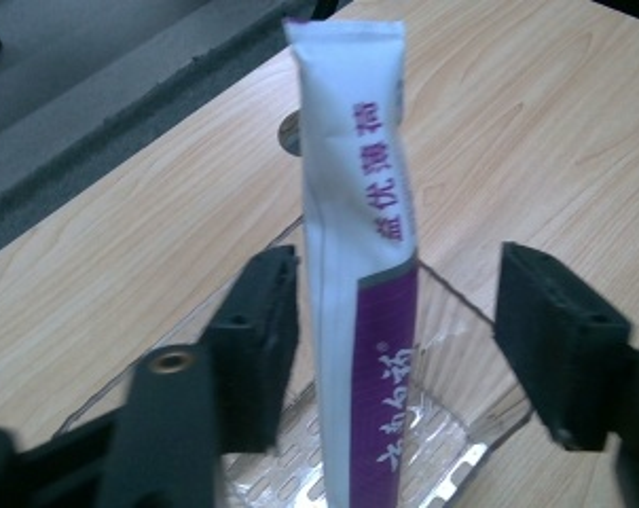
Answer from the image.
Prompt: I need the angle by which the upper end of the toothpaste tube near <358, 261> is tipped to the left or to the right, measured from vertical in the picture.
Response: 3 degrees left

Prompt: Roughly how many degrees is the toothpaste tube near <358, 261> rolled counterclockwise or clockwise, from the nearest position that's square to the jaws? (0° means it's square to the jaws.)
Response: 3 degrees CCW

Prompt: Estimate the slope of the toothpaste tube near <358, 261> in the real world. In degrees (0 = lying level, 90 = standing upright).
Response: 52 degrees

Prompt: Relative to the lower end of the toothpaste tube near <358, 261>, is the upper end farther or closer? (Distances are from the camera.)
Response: closer

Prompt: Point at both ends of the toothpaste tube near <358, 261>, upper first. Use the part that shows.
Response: <345, 18> and <372, 507>

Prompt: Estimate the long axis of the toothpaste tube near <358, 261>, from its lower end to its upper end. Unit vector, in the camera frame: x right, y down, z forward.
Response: (-0.08, -0.92, -0.37)

